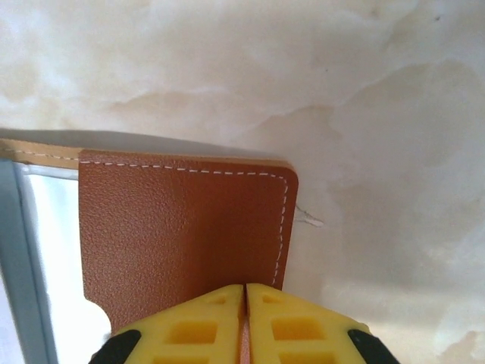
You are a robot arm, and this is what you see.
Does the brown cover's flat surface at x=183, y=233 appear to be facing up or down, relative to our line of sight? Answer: down
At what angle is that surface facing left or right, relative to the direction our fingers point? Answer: left by 2 degrees
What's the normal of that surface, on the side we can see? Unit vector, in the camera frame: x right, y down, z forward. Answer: (-0.03, 0.28, -0.96)
